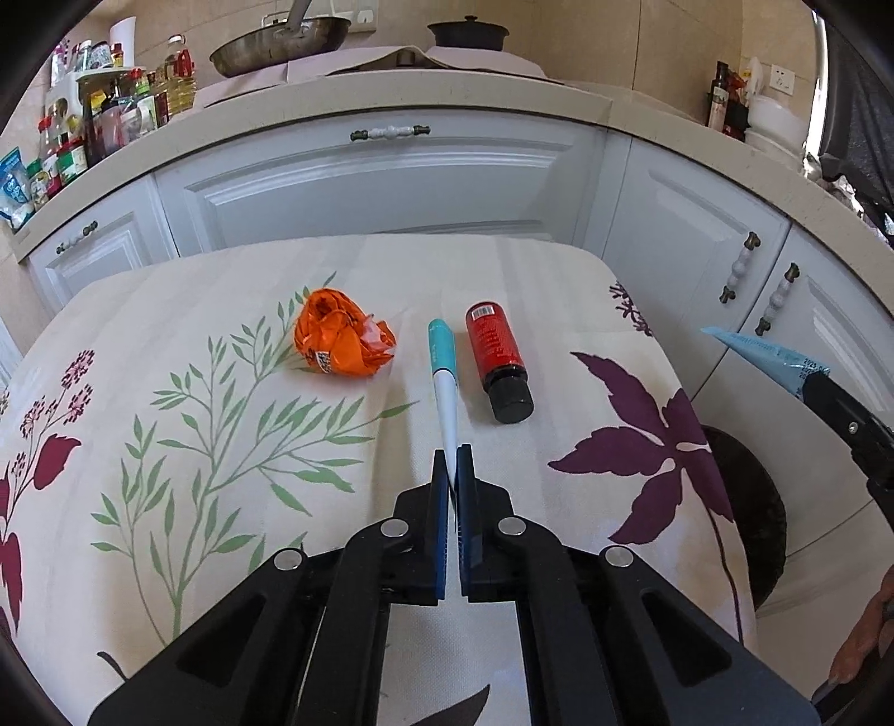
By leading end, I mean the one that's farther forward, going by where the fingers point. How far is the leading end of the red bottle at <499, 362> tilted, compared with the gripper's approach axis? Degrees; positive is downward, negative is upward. -39
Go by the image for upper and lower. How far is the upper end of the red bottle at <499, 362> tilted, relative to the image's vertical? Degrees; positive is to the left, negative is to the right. 18
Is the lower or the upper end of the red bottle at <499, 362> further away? Upper.
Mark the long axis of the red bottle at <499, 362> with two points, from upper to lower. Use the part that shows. <479, 302> and <518, 422>
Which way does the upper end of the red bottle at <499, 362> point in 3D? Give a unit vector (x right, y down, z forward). (-0.17, -0.78, 0.61)
